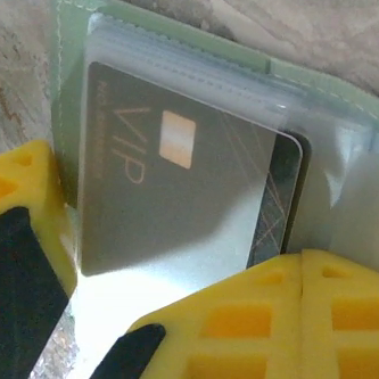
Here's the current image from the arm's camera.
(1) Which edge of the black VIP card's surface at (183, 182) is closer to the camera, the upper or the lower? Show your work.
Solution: Normal (right, down, forward): (-0.58, 0.39, -0.72)
Result: Upper.
